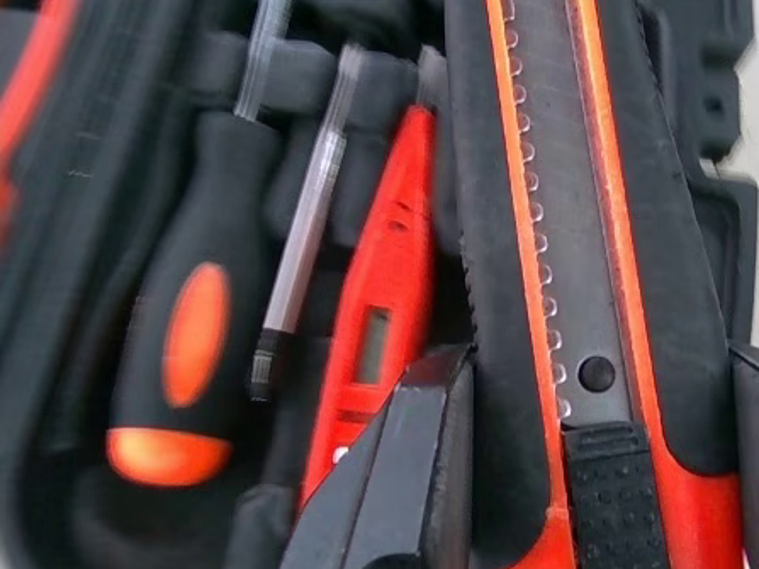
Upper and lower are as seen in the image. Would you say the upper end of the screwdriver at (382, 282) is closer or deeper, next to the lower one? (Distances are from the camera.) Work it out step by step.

Ends: upper (442, 53); lower (324, 511)
Axis, lower to upper (right, down, forward): [0.24, -0.91, 0.35]
Result: Deeper.

